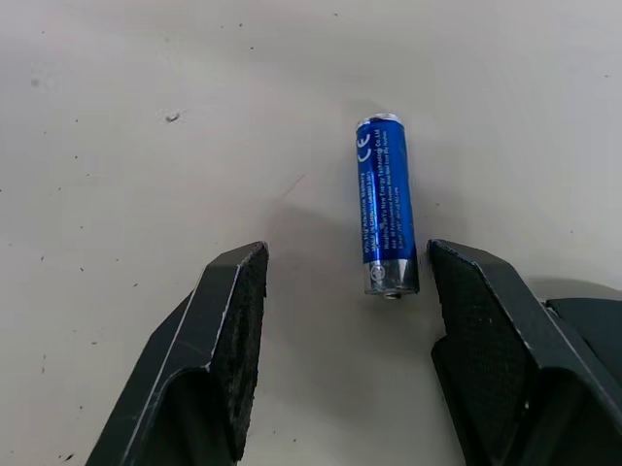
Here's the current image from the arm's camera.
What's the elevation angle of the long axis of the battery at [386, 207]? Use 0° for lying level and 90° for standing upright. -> 1 degree.
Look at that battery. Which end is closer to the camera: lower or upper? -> Lower.
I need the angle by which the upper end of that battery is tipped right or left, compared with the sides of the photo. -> 3 degrees left.
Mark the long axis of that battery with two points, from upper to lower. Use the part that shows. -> [380, 113] and [392, 298]
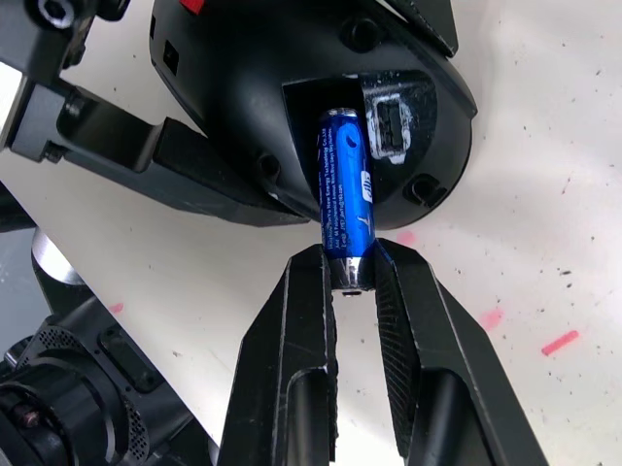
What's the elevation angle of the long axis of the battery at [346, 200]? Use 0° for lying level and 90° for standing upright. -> 19 degrees.
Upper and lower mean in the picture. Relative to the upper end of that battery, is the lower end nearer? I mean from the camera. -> Yes.
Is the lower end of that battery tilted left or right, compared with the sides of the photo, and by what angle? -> 4 degrees right.
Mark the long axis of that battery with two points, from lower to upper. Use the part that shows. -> [351, 290] and [340, 108]
